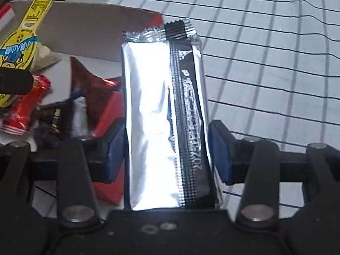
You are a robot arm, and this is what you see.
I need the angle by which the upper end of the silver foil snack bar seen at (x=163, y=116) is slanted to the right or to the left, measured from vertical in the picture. 4 degrees to the left.
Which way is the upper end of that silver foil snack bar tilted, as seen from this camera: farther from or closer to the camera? Farther from the camera.
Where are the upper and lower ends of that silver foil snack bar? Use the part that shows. (x=157, y=21) and (x=170, y=211)
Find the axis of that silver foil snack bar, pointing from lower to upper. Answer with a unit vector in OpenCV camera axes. [-0.07, -0.94, 0.34]
